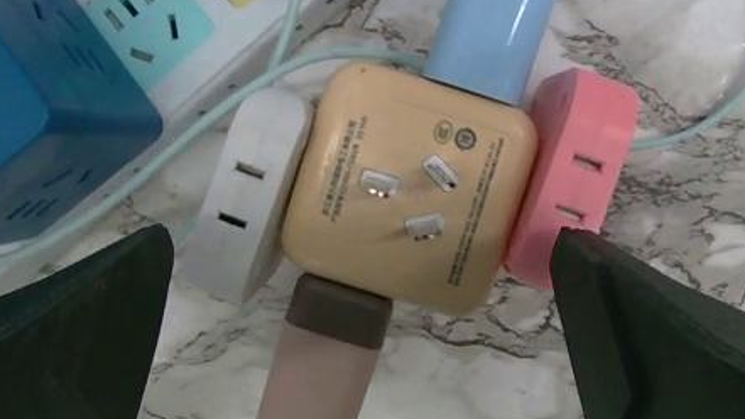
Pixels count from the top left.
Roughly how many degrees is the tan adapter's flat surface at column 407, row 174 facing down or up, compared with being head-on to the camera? 3 deg down
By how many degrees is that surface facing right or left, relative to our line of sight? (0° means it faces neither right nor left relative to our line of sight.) 0 deg
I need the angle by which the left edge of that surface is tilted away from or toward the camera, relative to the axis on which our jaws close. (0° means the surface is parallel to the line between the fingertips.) 1 deg away from the camera
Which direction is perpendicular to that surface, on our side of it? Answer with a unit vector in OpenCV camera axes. (-0.06, 0.10, -0.99)
